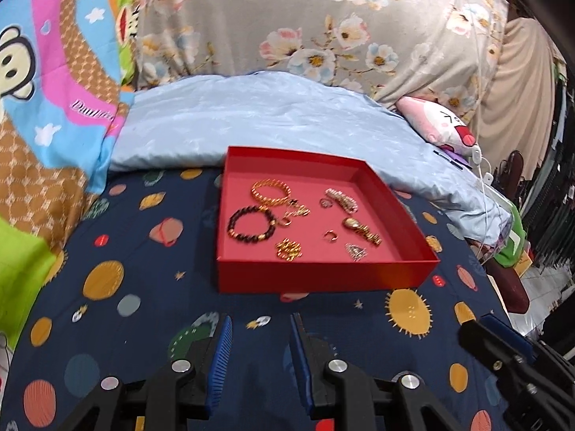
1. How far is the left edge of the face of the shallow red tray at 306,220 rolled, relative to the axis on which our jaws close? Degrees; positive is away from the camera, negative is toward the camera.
-5
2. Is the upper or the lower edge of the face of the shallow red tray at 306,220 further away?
upper
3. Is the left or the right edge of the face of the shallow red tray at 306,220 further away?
right
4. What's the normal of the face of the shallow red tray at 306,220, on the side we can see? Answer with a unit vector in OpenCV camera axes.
x=0.18, y=-0.77, z=-0.61
